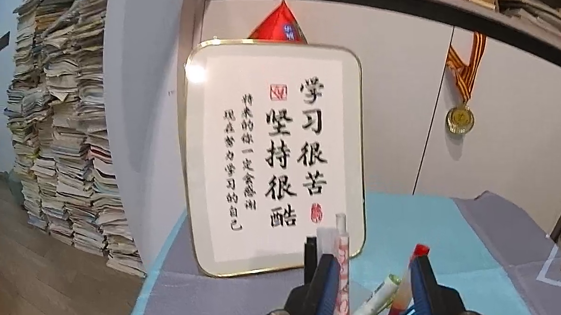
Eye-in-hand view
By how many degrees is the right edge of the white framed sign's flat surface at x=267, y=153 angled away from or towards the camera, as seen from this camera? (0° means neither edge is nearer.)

6 deg away.

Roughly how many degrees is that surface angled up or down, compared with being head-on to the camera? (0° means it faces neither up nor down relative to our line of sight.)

2 deg up.

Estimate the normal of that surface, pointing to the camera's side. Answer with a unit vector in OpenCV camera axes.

(0.16, -0.02, -0.99)

